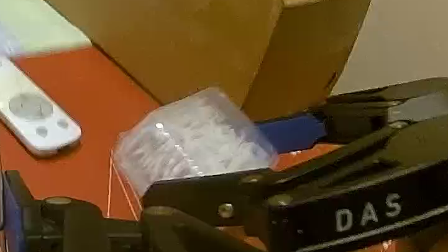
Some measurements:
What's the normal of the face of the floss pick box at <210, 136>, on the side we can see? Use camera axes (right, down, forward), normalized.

[0.62, -0.68, -0.38]

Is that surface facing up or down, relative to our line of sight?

up

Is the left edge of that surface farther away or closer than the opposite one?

closer

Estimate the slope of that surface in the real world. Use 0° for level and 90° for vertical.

16°

